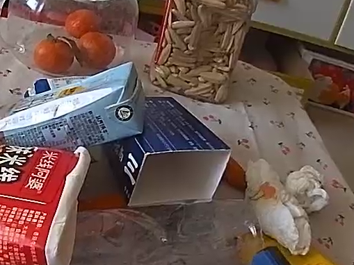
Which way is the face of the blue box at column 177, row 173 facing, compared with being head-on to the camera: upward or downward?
down
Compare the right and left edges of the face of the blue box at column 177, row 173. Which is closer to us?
left
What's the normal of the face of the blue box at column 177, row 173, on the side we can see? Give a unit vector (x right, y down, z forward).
(0.28, 0.37, -0.89)
